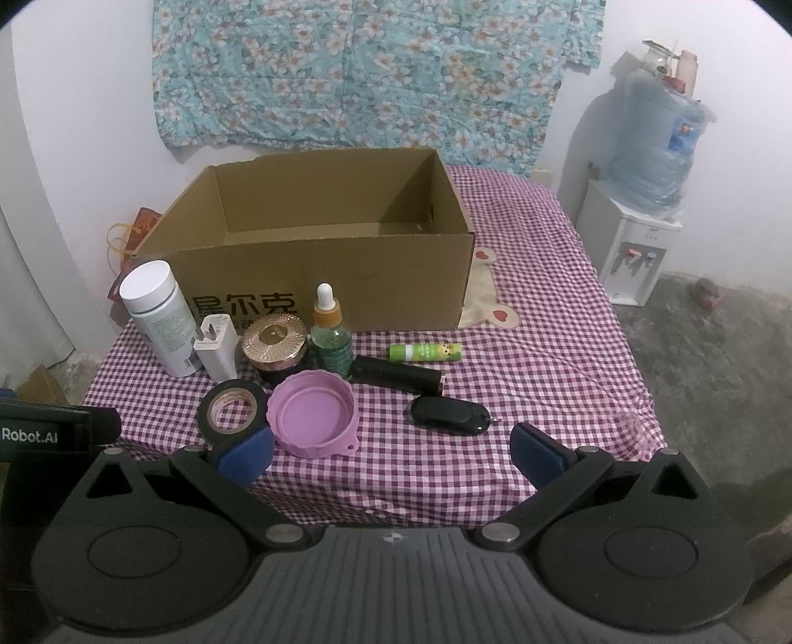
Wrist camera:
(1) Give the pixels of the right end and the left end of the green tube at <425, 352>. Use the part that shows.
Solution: <463, 353> and <387, 352>
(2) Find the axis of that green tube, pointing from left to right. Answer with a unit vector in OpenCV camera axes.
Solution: [1.00, 0.01, 0.06]
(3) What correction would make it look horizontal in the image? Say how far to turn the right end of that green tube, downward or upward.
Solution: 0°
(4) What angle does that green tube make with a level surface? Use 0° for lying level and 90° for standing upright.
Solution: 2°
